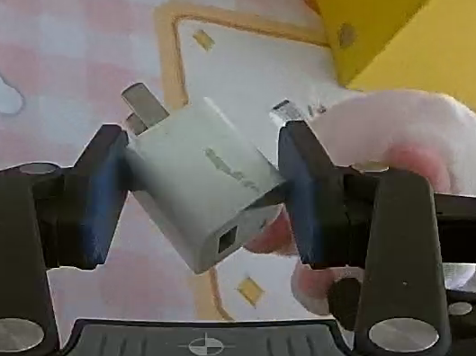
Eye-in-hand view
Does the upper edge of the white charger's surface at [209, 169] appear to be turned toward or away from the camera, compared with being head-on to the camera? away
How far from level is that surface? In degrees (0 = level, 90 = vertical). 27°
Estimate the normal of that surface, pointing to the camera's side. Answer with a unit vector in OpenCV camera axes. x=0.02, y=-0.52, z=-0.86
